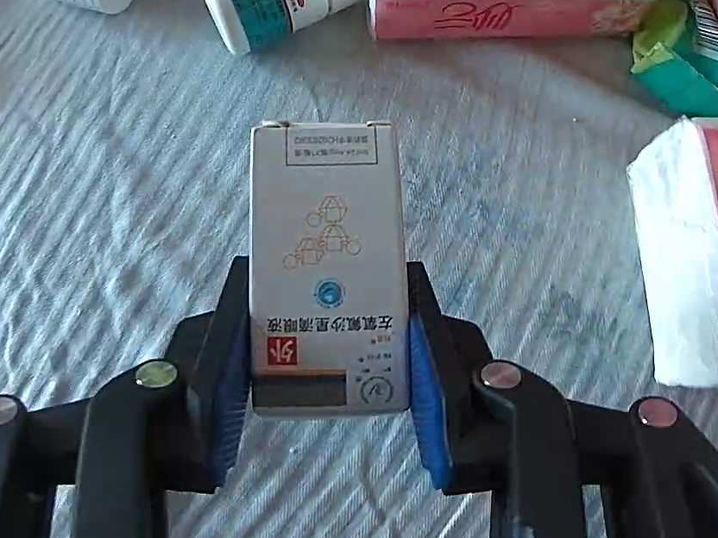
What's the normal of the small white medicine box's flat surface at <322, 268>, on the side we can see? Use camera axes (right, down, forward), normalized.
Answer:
(0.08, -0.08, -0.99)
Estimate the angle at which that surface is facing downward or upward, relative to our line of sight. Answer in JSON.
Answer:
{"direction": "up", "degrees": 4}
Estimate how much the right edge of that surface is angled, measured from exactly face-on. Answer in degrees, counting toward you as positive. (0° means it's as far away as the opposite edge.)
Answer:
-1
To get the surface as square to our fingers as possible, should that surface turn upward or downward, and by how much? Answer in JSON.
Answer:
{"turn": "down", "degrees": 33}
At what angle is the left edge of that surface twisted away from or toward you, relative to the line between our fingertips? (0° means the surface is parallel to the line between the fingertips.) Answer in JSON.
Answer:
{"direction": "none", "degrees": 0}
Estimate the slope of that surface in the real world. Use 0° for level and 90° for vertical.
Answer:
6 degrees
